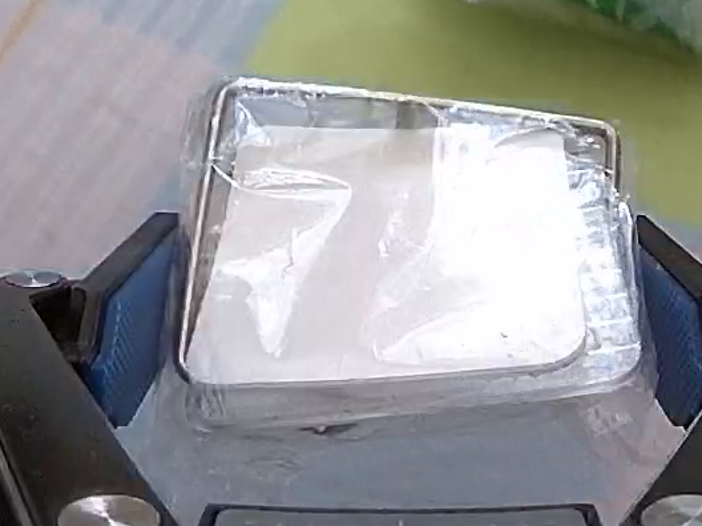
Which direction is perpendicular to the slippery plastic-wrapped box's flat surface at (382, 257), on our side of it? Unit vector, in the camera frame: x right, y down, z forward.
[-0.07, -0.62, -0.78]
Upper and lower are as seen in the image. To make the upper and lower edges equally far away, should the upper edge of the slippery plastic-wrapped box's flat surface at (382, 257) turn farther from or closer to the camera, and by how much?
turn it closer to the camera by 39 degrees
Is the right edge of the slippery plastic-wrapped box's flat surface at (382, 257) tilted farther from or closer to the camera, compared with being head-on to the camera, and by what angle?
closer by 3 degrees
